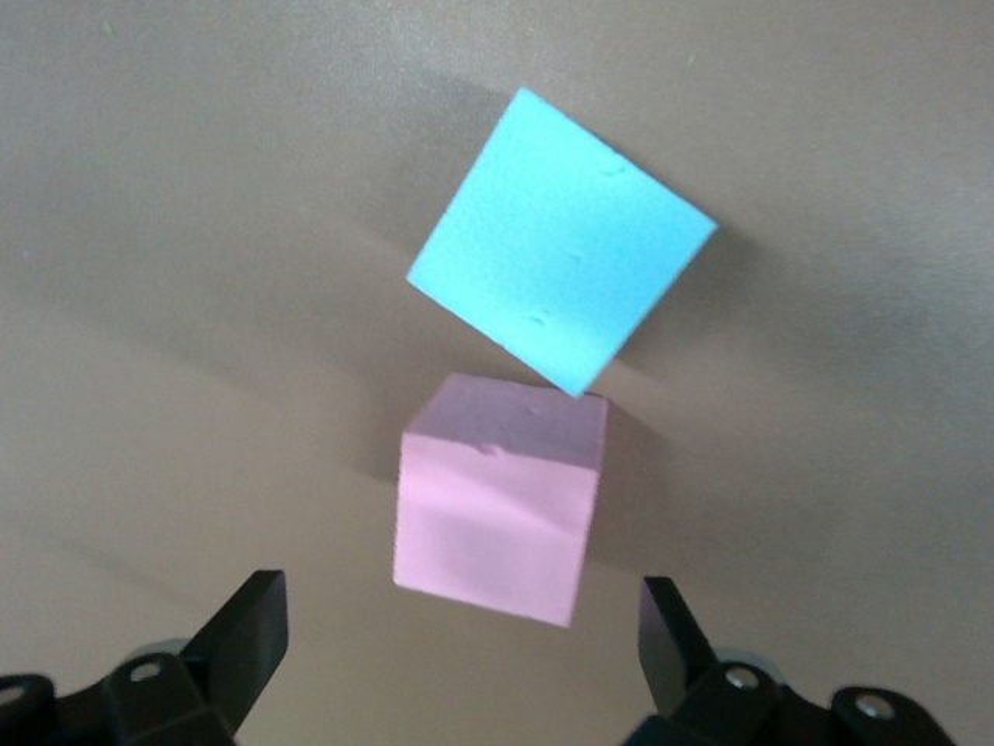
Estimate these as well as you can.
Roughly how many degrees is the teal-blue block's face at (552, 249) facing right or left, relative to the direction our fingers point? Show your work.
Normal (right, down, forward): (-0.20, 0.32, -0.92)
Fingers: (0.01, -0.08, 1.00)
Result: Left by 12 degrees
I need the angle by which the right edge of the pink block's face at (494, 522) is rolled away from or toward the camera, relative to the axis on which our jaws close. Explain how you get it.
Normal (right, down, forward): (-0.22, 0.31, -0.93)
Line between the fingertips: (1.00, -0.02, -0.01)
Result: Toward by 12 degrees
